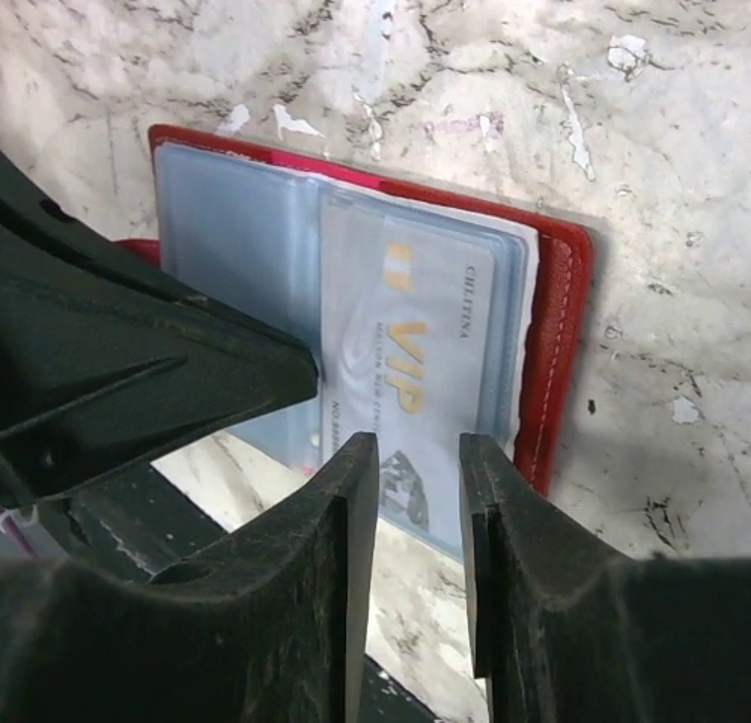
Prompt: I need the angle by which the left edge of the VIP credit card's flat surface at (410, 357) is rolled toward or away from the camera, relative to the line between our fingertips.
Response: Away from the camera by 36°

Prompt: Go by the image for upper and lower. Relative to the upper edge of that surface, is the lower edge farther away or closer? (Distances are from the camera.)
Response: Farther away

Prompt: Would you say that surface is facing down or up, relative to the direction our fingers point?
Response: Up

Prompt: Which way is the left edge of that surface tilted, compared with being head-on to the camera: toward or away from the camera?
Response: Away from the camera

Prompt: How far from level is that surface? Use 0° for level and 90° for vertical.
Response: 1°

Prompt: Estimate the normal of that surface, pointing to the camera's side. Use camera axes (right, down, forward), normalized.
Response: x=-0.66, y=0.31, z=-0.68

